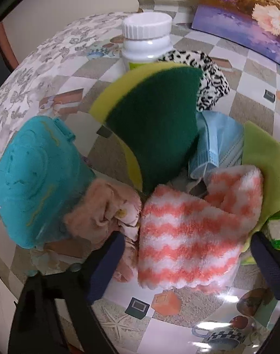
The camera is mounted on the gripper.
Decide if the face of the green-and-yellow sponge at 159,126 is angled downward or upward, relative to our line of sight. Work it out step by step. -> Normal (right, down, forward): x=0.57, y=0.55, z=-0.61
Result: Downward.
